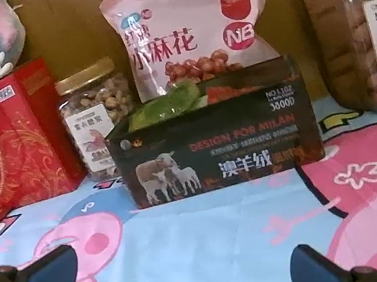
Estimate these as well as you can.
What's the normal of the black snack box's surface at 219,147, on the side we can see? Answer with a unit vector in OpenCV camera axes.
x=-0.15, y=0.37, z=-0.92
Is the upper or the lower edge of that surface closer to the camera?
Upper.
